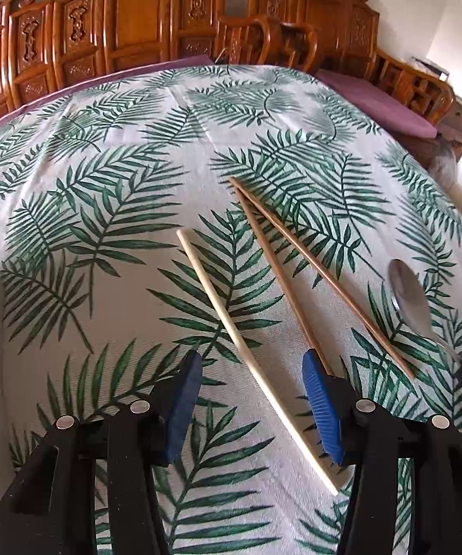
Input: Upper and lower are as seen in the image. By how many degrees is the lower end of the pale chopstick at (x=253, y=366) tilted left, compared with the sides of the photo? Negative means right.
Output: -31
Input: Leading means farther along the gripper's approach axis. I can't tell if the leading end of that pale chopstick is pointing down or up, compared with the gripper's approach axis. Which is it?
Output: Up.
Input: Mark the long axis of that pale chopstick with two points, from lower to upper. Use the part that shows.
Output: (x=335, y=495) and (x=178, y=229)
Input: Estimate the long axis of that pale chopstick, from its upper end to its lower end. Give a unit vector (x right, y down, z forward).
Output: (0.47, 0.79, -0.40)
